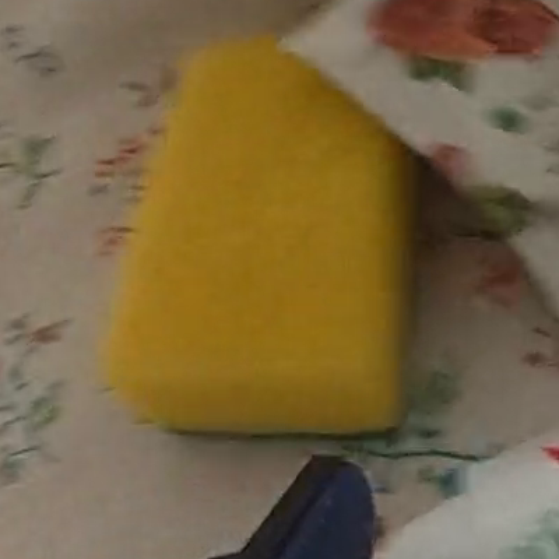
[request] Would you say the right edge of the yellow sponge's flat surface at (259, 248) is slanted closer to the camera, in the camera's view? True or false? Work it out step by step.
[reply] Normal (right, down, forward): x=-0.35, y=-0.44, z=-0.82
Result: True
